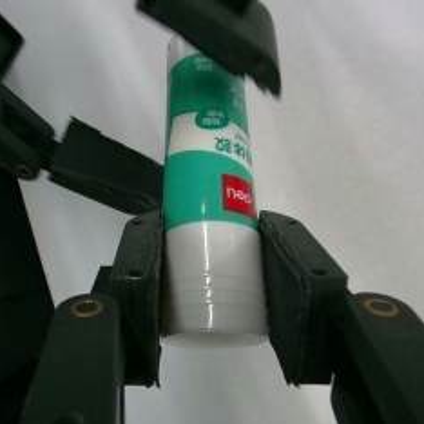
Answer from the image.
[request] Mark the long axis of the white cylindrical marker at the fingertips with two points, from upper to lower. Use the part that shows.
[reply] (201,34) and (215,346)
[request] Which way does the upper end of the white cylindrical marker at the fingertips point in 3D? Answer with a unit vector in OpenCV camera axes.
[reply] x=-0.04, y=-0.89, z=0.46
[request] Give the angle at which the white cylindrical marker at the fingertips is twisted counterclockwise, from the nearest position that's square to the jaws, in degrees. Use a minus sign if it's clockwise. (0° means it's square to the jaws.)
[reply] 0
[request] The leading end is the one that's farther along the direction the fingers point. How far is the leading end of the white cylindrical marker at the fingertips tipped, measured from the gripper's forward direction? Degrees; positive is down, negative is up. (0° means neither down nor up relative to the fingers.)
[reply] -46
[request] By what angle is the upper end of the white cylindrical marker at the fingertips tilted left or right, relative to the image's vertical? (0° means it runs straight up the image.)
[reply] left by 2°
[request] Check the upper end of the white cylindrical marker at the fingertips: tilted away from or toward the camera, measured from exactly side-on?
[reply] away
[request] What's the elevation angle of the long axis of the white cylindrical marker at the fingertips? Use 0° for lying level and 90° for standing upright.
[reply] 13°
